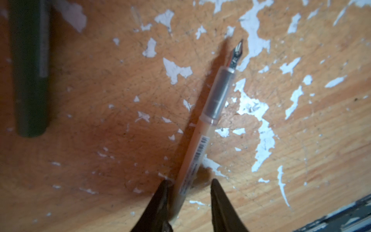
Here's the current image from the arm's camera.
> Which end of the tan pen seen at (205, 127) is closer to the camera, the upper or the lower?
the upper end
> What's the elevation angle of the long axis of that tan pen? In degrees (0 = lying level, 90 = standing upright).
2 degrees
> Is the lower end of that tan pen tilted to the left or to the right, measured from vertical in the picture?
to the left
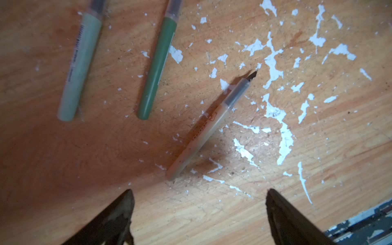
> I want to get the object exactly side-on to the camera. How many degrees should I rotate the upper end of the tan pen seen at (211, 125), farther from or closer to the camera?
0 degrees
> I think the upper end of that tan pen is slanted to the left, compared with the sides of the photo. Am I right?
no
